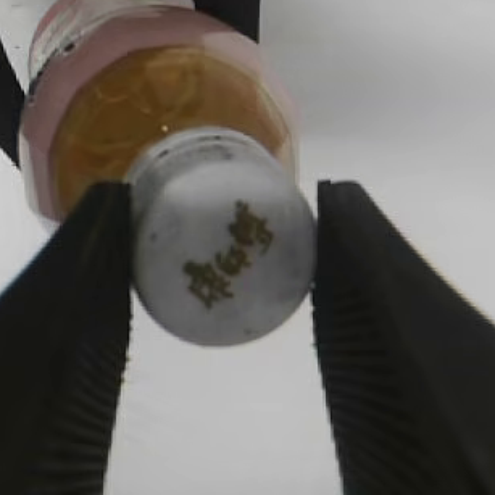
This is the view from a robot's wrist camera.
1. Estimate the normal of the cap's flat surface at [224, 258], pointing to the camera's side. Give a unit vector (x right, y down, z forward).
[0.10, 0.28, -0.96]
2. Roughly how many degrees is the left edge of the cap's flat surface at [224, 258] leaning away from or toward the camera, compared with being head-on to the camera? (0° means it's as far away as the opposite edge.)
4 degrees toward
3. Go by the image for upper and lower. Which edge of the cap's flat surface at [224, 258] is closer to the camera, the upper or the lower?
upper
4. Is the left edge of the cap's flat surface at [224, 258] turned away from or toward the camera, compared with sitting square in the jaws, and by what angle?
3 degrees toward
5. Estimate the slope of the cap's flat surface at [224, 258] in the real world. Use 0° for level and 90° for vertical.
10 degrees
